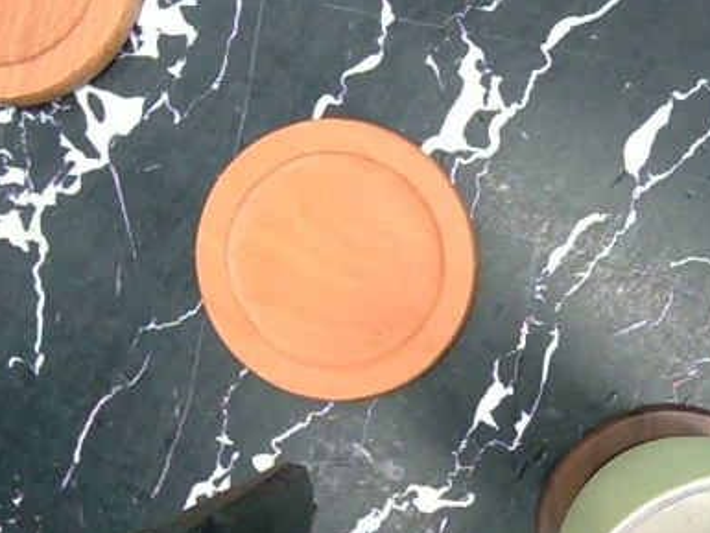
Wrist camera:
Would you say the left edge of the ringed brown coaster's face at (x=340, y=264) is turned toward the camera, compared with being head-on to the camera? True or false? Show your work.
Normal (right, down, forward): (-0.22, -0.06, -0.97)
Result: False.
